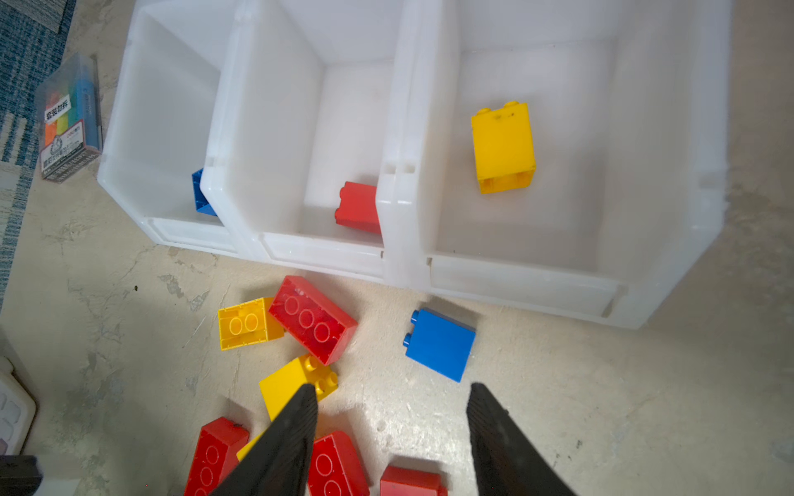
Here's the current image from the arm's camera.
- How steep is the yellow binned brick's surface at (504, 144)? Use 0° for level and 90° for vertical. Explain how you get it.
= Normal (right, down, forward): [-0.32, -0.11, -0.94]
Up: [-0.30, -0.09, -0.95]
Result: 2°
